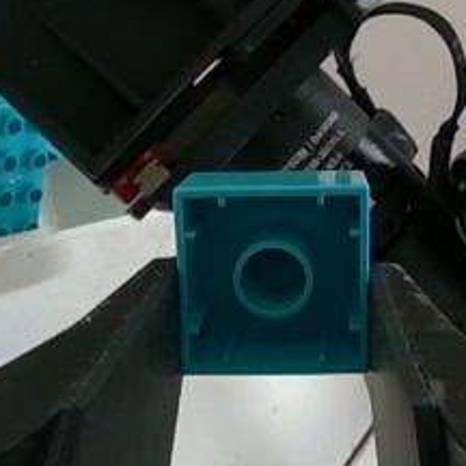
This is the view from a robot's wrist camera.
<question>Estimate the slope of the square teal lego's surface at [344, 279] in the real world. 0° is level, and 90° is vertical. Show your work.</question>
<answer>Normal (right, down, forward): x=-0.10, y=0.19, z=-0.98
Up: x=0.87, y=-0.28, z=-0.41
Result: 75 degrees.</answer>
